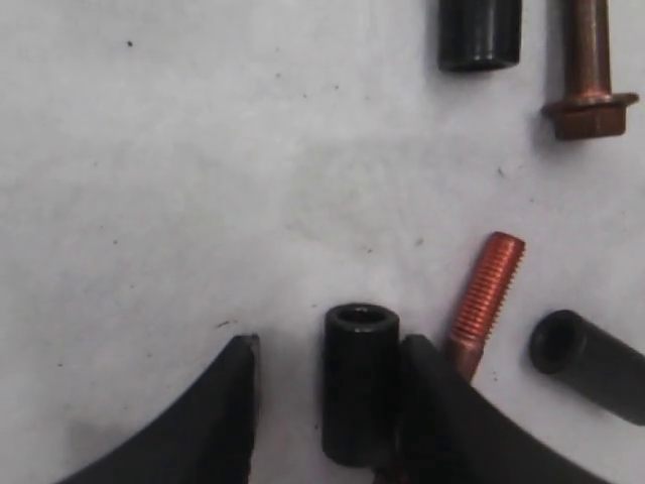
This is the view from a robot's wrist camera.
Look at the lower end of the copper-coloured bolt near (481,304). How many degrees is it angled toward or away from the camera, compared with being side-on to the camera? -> away from the camera by 1°
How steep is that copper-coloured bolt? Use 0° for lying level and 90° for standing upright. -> 10°
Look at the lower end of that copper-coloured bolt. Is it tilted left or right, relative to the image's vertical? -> left
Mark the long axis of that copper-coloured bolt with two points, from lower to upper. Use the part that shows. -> (456,375) and (506,234)
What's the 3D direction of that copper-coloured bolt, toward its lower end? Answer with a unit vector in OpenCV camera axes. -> (-0.35, 0.94, 0.01)
